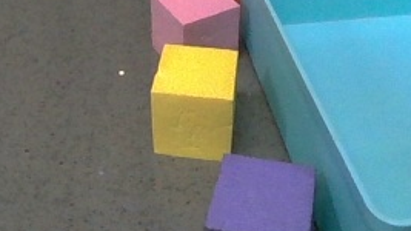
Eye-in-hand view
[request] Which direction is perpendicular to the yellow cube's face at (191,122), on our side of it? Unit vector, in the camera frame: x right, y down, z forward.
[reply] x=-0.13, y=0.71, z=-0.70
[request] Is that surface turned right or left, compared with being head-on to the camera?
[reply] Left.
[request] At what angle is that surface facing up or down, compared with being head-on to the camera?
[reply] Down by 46°.
